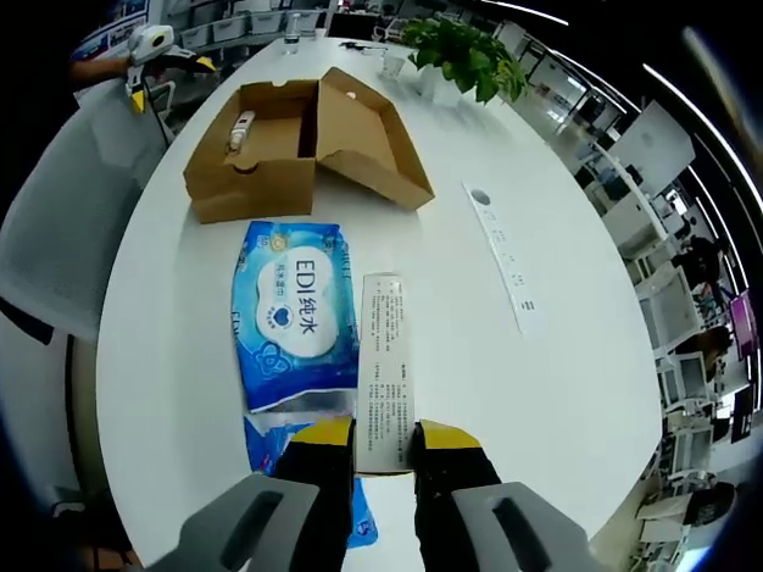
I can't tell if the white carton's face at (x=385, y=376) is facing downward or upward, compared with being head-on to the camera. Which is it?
up

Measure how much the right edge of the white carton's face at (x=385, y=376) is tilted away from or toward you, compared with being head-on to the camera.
away by 2 degrees

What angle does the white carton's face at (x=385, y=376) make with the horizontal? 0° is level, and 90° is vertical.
19 degrees

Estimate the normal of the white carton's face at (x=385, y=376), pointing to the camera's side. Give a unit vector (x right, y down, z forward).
(0.01, -0.65, -0.76)

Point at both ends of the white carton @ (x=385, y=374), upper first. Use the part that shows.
(x=384, y=273) and (x=385, y=473)

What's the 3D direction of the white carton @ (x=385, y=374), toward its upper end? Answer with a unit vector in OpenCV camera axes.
(0.01, -0.76, 0.65)

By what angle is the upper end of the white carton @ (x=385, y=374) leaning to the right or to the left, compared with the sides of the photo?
0 degrees

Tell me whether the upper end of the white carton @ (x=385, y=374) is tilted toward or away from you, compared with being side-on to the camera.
away

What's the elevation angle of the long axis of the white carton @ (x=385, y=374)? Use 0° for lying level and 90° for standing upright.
13 degrees

